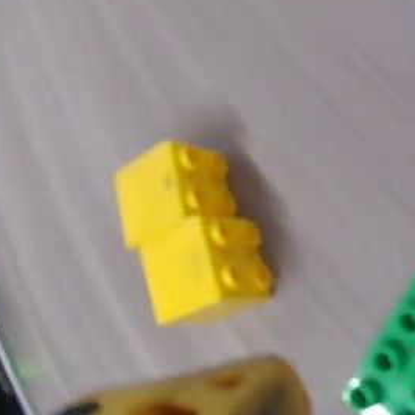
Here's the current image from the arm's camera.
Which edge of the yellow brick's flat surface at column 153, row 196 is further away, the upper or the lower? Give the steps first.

Normal (right, down, forward): (-0.69, -0.08, -0.72)
Result: Upper.

